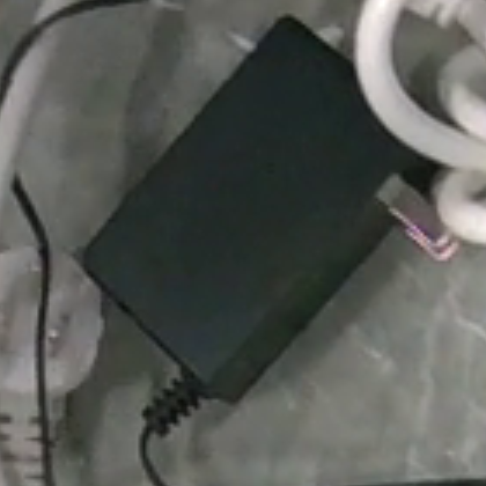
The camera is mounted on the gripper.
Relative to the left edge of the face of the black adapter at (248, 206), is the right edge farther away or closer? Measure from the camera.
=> Closer
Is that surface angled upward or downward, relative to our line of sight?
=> Up
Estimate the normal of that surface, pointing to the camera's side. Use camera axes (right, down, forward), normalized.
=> (-0.20, -0.25, -0.95)
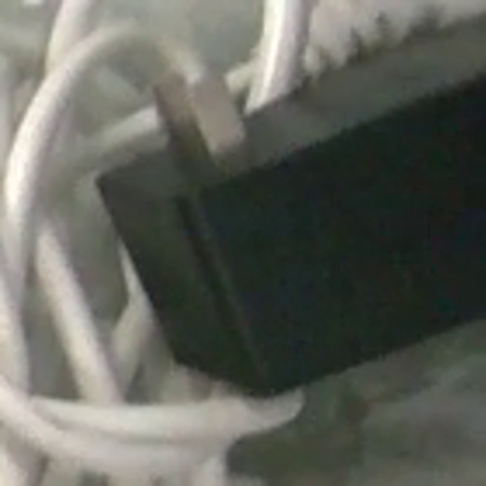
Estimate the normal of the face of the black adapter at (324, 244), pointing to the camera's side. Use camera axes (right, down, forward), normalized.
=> (0.49, 0.16, -0.86)
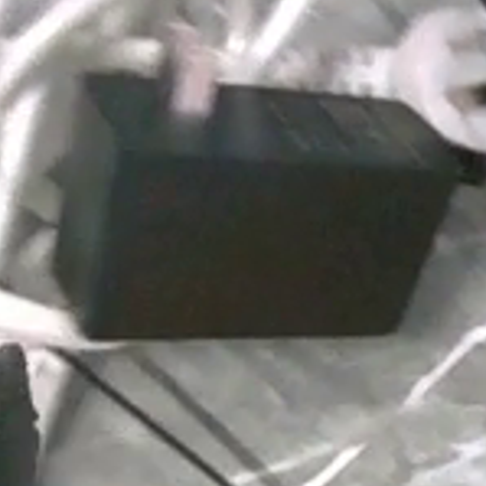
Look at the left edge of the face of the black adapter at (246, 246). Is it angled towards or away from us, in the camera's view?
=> Towards
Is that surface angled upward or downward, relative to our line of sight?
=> Down
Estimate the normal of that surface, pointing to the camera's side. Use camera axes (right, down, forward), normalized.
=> (0.31, 0.53, -0.79)
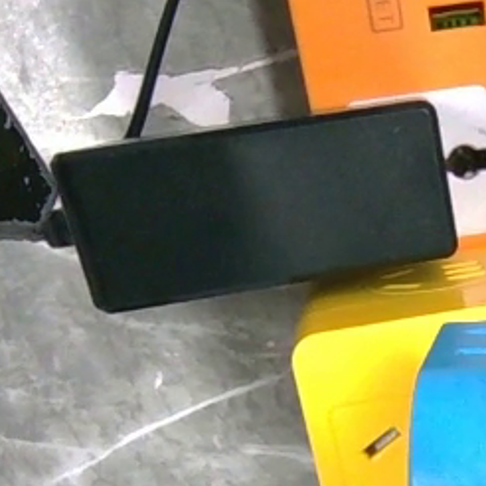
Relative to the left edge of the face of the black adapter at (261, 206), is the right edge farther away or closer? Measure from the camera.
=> Closer
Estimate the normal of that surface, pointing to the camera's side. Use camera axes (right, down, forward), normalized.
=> (-0.16, 0.12, -0.98)
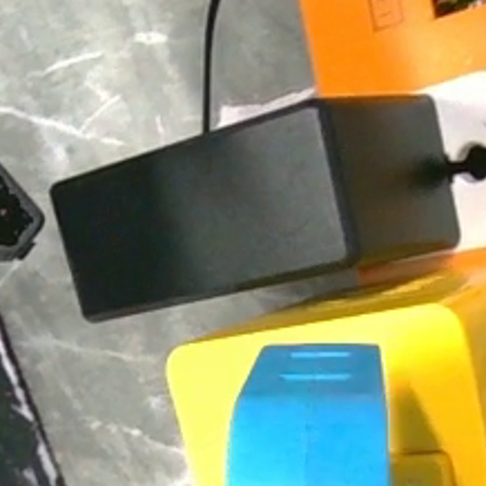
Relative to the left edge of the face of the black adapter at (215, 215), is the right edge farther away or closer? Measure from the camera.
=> Closer
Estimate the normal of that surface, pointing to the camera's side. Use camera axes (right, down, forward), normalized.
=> (-0.58, 0.09, -0.81)
